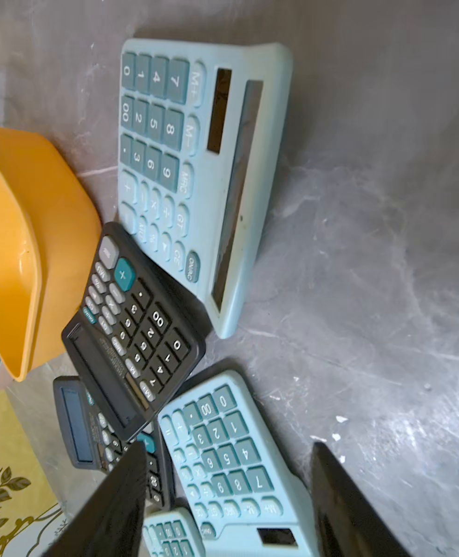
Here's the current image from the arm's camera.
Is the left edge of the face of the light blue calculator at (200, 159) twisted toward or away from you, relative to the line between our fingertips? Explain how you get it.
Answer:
Normal (right, down, forward): (-0.71, 0.21, -0.68)
Line between the fingertips: (1.00, 0.01, 0.02)
Result: away
